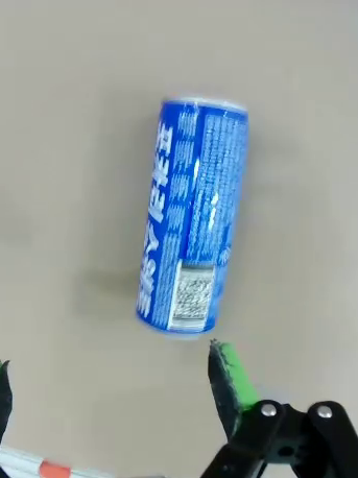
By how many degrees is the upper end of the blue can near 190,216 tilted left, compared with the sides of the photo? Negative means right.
-8
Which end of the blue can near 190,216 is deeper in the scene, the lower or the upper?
The lower end.
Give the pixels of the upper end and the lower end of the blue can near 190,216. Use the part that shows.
204,98 and 172,332
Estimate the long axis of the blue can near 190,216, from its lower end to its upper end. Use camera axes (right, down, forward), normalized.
(0.14, -0.97, -0.21)
